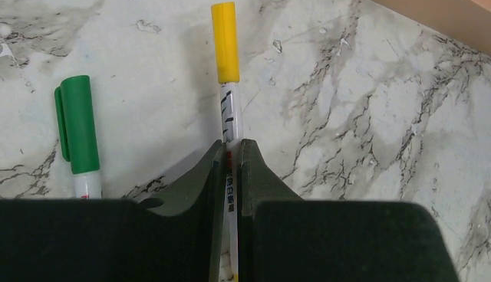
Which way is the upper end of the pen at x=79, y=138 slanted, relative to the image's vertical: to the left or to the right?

Left.

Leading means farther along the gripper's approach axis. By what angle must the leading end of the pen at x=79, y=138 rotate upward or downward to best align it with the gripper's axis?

Turn it 35 degrees down.

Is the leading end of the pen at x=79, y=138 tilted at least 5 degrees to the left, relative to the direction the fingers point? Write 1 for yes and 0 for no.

1

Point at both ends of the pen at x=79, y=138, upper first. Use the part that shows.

x=69, y=76 and x=90, y=200

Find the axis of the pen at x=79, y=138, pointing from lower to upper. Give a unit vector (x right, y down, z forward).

(-0.21, -0.98, -0.01)

